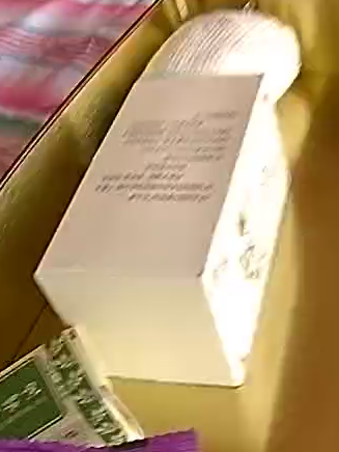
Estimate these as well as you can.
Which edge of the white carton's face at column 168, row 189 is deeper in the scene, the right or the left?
left
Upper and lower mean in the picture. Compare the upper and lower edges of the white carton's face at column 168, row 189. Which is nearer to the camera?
lower
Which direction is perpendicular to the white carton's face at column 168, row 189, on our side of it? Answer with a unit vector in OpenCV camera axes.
(-0.25, -0.70, -0.67)
